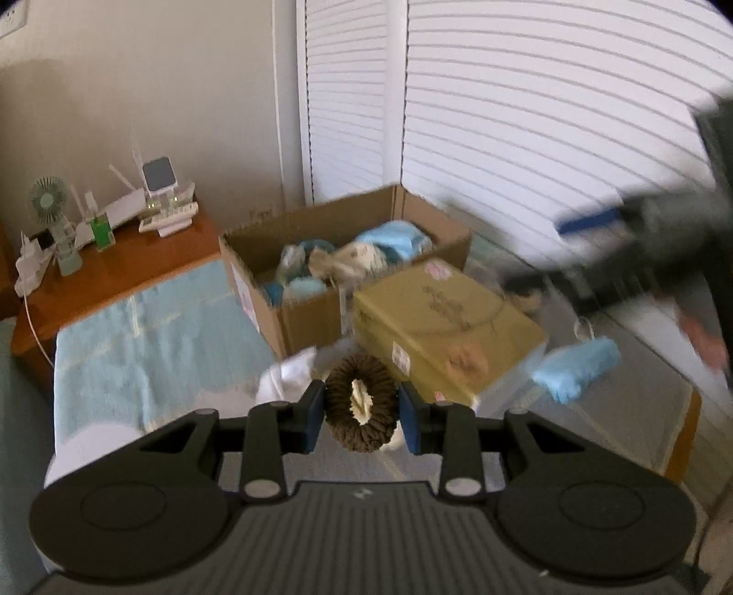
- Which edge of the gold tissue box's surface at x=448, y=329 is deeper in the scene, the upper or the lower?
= Upper
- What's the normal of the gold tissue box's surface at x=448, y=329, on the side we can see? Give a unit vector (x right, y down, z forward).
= [0.00, -0.77, -0.64]
